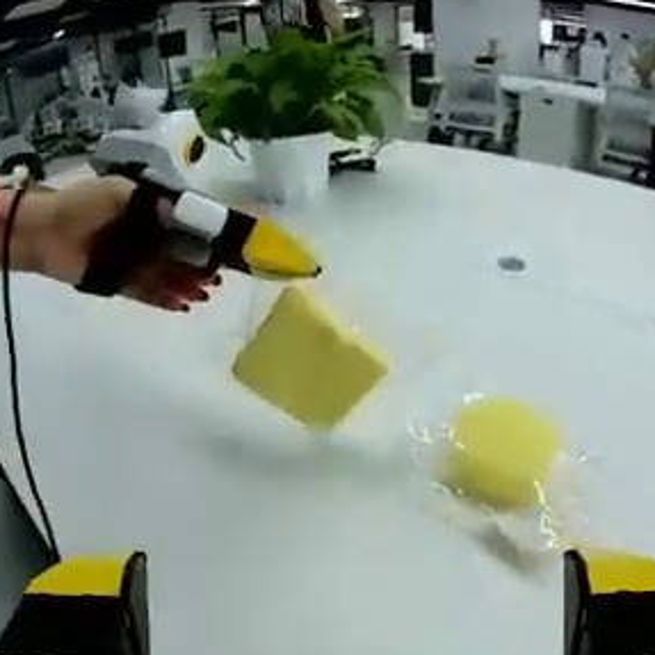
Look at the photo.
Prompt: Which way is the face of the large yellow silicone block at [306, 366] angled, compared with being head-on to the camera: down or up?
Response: Down.

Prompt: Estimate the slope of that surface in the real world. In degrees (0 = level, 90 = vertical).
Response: 76 degrees.

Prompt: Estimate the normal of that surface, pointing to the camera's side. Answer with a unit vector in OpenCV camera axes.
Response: (-0.13, 0.34, -0.93)

